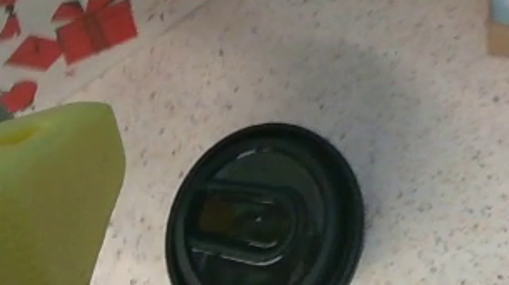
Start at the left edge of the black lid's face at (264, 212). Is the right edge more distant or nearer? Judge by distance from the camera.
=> nearer
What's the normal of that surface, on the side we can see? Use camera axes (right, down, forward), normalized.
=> (-0.26, -0.18, -0.95)
